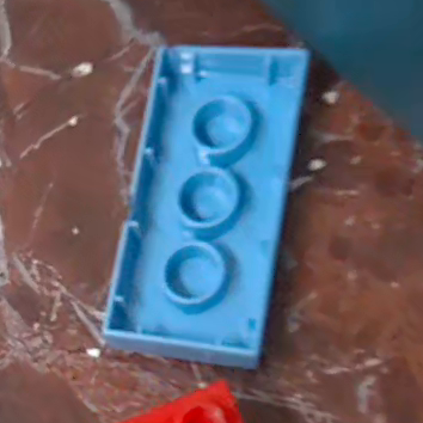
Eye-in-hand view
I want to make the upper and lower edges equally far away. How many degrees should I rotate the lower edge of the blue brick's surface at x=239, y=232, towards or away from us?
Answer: turn it away from us by 24°
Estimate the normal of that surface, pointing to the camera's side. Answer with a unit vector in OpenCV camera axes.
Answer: x=-0.12, y=-0.43, z=-0.90
